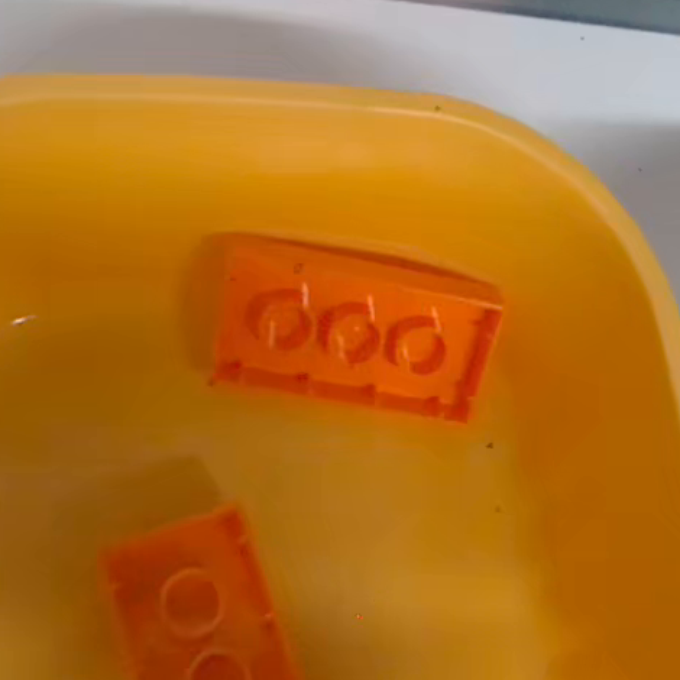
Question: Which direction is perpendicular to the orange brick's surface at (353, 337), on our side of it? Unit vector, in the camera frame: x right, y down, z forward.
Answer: (0.09, 0.42, -0.90)

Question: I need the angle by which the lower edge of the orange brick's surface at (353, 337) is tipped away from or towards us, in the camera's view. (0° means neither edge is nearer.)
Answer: away by 25 degrees

